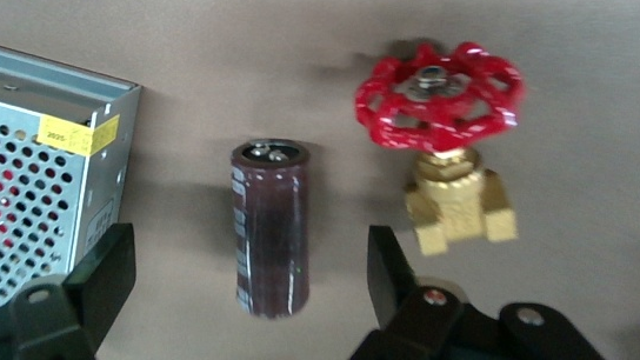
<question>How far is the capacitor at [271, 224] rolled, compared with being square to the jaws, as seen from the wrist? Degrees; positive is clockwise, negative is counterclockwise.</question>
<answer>0</answer>
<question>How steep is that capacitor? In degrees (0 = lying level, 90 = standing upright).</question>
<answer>3°</answer>
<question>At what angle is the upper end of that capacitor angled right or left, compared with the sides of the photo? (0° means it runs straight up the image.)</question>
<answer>left by 2°</answer>
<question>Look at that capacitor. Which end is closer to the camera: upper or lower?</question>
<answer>the upper end</answer>
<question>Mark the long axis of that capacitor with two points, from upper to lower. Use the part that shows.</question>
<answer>[269, 139] and [274, 318]</answer>
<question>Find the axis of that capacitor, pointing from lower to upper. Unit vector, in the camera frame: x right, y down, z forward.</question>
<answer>x=0.00, y=-0.93, z=-0.36</answer>
